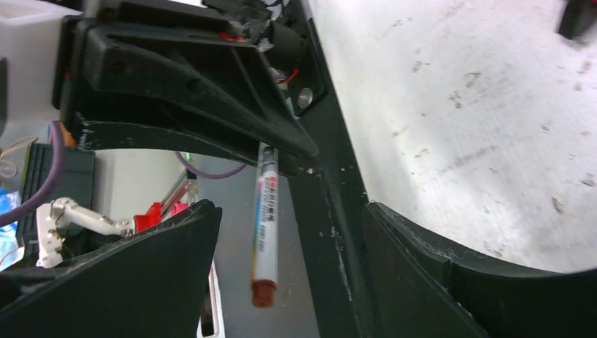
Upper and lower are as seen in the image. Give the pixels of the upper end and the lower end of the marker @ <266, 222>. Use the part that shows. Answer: <268, 143> and <263, 307>
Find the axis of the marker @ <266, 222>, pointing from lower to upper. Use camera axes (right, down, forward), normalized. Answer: [-0.06, -0.67, 0.74]
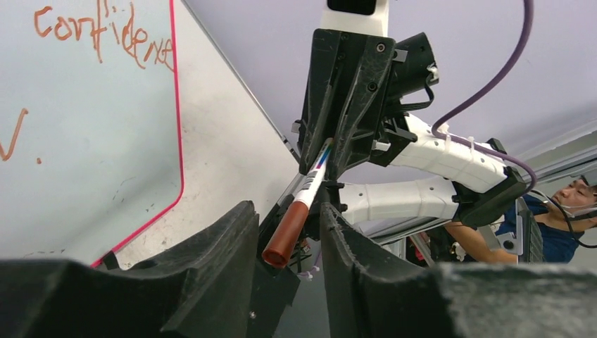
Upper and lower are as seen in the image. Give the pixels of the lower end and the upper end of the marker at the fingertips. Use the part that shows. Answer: <272, 265> and <332, 139>
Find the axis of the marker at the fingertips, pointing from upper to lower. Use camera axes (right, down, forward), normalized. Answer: [-0.27, 0.46, -0.85]
